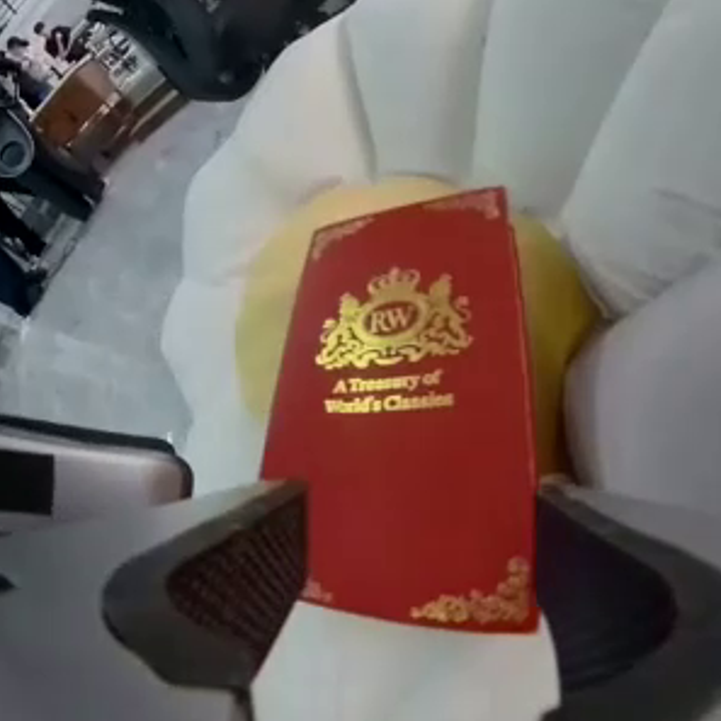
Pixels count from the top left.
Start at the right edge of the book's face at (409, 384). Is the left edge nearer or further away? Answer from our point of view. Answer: Further away.
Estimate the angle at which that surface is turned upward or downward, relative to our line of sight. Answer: Upward by 19 degrees.
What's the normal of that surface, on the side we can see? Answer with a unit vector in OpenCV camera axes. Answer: (-0.47, -0.37, -0.80)
